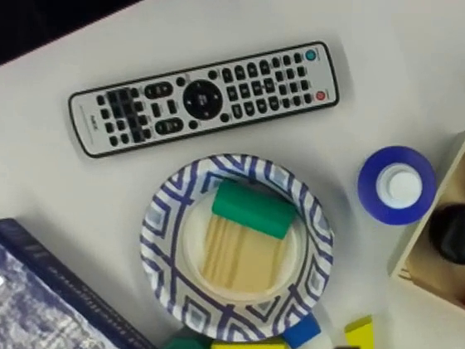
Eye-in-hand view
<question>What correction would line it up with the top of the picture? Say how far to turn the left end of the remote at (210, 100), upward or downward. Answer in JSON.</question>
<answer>{"turn": "up", "degrees": 13}</answer>
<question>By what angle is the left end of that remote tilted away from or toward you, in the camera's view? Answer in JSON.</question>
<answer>{"direction": "away", "degrees": 8}</answer>
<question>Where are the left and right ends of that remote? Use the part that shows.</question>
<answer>(74, 132) and (334, 71)</answer>
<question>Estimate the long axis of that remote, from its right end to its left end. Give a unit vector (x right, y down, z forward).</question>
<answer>x=-0.95, y=0.26, z=0.14</answer>
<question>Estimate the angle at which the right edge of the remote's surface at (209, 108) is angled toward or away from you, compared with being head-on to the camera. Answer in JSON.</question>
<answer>{"direction": "toward", "degrees": 10}</answer>
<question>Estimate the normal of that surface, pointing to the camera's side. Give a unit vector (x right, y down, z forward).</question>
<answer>x=-0.15, y=0.01, z=-0.99</answer>
